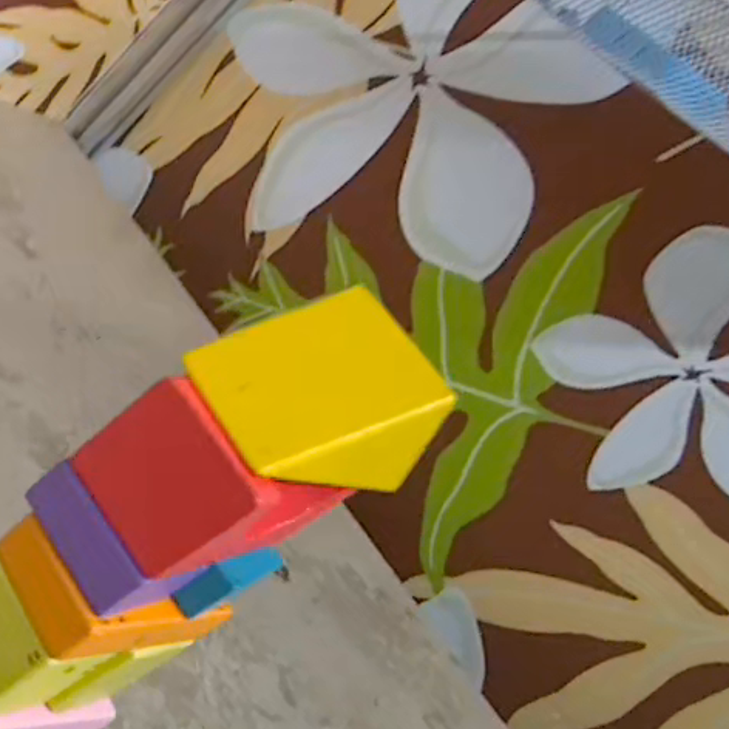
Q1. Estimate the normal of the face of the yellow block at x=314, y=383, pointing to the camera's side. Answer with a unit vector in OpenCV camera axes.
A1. (0.23, -0.53, -0.82)

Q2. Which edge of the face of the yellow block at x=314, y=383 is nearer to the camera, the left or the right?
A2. left

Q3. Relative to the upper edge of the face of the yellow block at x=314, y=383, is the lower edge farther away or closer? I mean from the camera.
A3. closer

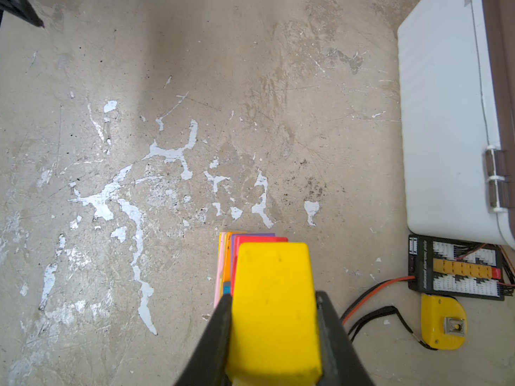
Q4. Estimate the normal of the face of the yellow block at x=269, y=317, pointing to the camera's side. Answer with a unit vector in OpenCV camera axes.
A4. (0.01, -0.66, -0.75)

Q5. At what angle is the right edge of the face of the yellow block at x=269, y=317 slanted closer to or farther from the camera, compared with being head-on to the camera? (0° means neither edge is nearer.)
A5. farther by 3°

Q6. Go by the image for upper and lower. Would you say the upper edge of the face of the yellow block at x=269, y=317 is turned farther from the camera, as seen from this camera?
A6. yes

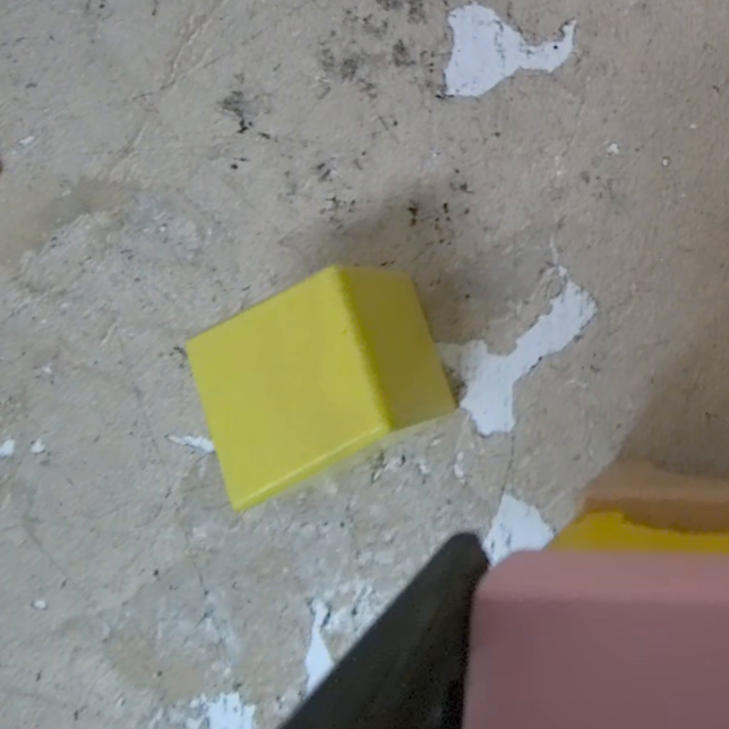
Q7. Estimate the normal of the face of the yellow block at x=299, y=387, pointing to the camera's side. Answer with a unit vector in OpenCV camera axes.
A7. (-0.46, 0.05, -0.88)

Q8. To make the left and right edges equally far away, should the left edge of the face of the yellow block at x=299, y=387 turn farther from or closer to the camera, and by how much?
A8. turn it closer to the camera by 31°

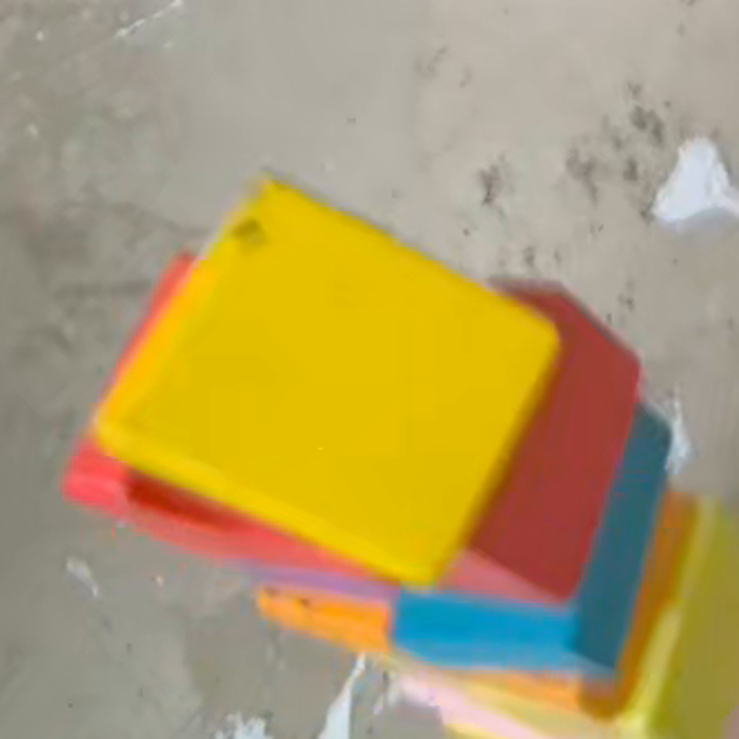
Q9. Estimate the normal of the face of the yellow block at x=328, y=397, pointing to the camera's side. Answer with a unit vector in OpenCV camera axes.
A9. (0.20, -0.11, -0.97)

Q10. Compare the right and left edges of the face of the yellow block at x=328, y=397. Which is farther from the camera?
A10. right

